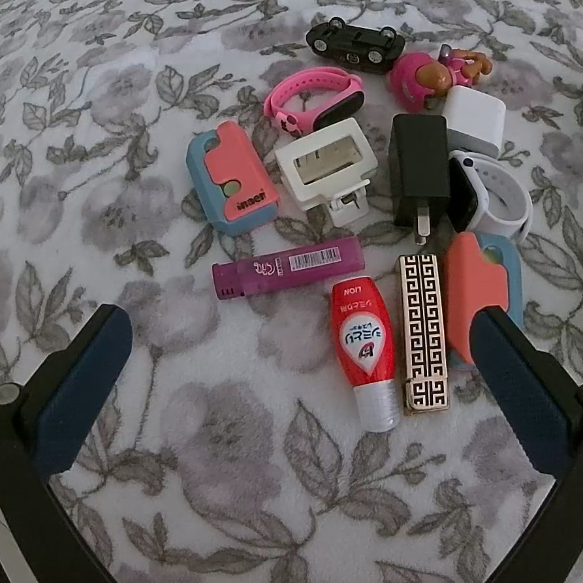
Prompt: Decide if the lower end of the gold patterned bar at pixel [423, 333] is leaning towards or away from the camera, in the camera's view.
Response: towards

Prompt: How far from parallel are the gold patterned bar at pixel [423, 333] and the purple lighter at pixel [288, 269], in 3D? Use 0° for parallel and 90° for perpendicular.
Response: 76 deg

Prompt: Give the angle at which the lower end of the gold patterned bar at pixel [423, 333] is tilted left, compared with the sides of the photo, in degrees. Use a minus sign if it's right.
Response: -5

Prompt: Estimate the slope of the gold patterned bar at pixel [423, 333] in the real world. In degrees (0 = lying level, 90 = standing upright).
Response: 0 deg

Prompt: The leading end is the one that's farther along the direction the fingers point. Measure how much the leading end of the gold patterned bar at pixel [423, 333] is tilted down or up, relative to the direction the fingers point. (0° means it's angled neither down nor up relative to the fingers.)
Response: up by 43 deg

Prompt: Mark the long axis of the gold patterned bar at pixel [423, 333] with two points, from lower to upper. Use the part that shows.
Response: [428, 412] and [415, 254]

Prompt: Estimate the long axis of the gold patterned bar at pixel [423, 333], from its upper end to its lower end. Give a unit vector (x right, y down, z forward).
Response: [-0.02, 0.95, -0.31]

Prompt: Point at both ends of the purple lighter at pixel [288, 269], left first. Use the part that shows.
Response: [214, 286] and [361, 250]

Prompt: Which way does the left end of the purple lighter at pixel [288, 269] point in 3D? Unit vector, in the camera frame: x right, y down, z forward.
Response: [-0.97, 0.24, 0.04]

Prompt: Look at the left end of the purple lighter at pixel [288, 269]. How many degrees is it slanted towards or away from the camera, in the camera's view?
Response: away by 2 deg

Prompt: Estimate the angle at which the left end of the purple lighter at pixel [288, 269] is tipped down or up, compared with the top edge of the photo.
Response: down by 14 deg

